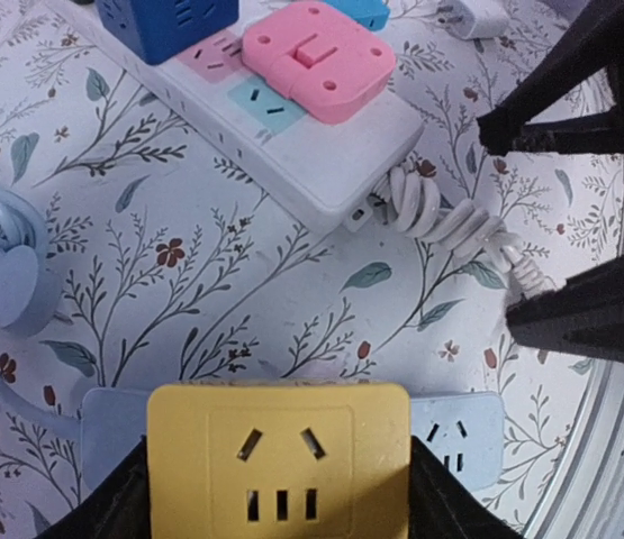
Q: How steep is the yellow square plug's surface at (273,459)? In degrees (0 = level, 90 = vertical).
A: 2°.
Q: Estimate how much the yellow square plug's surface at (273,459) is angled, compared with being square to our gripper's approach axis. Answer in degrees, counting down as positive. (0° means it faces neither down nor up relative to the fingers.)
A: -41
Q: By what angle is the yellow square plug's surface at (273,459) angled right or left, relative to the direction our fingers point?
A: Right by 5°.
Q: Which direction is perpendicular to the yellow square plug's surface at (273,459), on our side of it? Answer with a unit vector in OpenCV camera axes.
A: [0.13, -0.26, -0.96]
